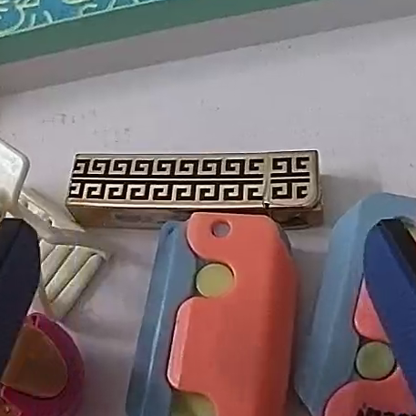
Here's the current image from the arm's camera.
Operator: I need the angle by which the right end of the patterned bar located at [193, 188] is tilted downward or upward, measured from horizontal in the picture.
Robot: Up by 4°
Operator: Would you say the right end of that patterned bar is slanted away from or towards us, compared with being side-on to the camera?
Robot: Towards
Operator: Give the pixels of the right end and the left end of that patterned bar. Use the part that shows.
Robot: [320, 178] and [66, 194]
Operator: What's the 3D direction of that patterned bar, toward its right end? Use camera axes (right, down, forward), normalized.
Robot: x=0.99, y=-0.06, z=-0.15
